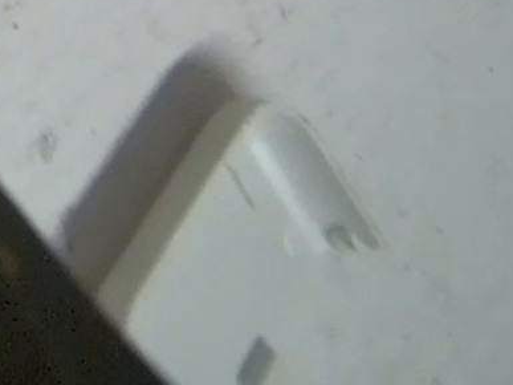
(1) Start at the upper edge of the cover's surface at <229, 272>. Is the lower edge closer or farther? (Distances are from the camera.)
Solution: farther
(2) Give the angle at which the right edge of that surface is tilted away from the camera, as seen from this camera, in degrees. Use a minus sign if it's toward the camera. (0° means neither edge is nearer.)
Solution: 54
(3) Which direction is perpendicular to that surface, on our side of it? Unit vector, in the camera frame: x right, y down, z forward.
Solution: x=0.80, y=0.21, z=-0.56
